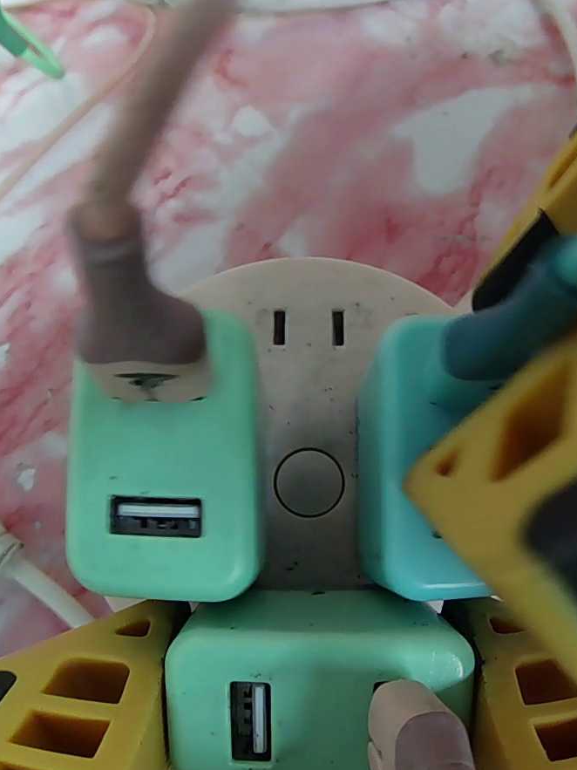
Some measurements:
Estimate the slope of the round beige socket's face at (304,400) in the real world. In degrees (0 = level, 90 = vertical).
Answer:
3 degrees
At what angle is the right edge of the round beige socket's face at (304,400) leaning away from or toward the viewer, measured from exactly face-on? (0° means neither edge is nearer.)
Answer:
1 degree toward the viewer
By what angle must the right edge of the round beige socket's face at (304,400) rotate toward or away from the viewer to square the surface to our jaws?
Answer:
turn it 3 degrees away from the viewer
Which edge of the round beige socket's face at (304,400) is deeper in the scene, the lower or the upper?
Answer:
the upper edge
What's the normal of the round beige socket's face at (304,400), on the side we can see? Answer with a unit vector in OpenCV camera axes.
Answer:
x=-0.04, y=-0.26, z=-0.97
